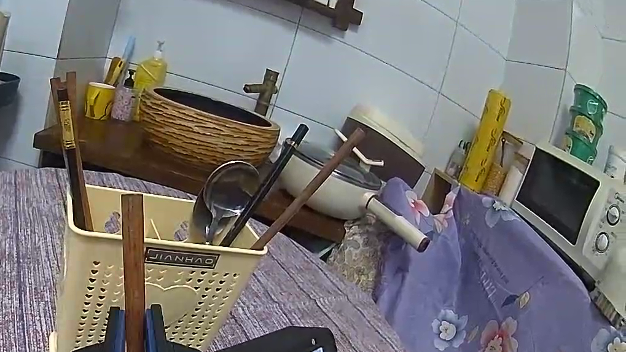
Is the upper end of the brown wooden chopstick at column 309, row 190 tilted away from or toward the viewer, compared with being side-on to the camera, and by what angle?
1 deg away
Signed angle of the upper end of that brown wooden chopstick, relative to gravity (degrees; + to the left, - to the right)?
-19
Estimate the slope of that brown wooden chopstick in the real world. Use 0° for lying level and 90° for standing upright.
66 deg
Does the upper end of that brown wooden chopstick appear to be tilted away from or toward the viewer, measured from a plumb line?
Away
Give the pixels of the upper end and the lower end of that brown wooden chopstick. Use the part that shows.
column 361, row 128 and column 253, row 250
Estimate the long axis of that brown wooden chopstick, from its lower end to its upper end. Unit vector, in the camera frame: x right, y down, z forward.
(0.67, -0.74, 0.06)
